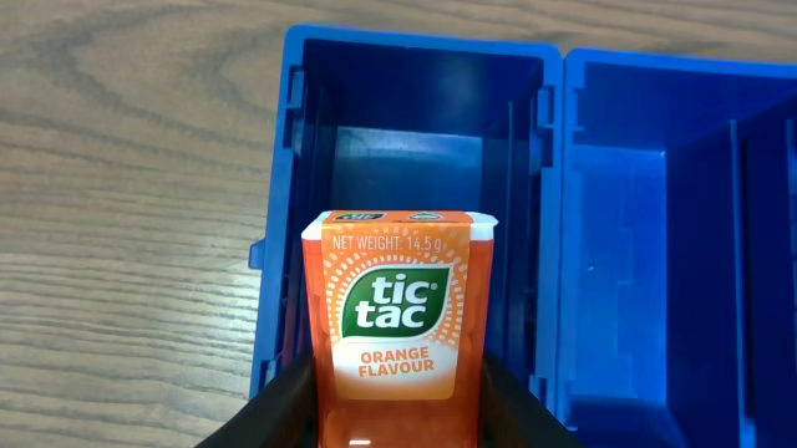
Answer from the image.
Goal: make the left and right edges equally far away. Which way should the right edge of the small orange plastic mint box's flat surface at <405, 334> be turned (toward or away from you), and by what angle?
turn it toward me by 2°

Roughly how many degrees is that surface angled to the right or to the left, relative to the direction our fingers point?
right by 4°

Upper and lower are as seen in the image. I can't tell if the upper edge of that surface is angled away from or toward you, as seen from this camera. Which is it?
toward

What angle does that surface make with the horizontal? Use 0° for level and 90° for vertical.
15°

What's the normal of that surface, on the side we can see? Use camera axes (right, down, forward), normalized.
x=0.01, y=0.14, z=-0.99

